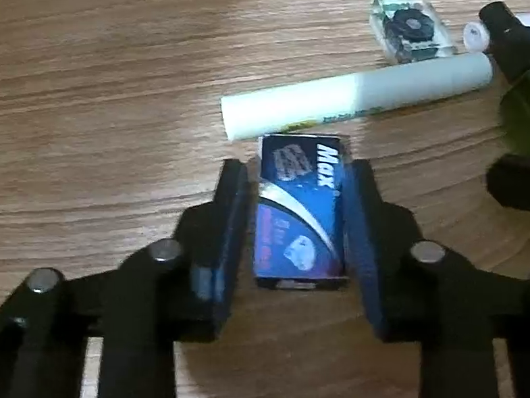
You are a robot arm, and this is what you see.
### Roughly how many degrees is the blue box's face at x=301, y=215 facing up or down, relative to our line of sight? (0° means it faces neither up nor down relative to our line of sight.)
20° up

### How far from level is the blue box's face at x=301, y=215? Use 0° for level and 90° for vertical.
1°

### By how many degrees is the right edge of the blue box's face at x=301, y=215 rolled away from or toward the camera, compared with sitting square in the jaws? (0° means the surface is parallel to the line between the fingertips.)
4° away from the camera

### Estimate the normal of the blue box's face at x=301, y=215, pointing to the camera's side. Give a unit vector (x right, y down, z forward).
[0.02, -0.37, -0.93]

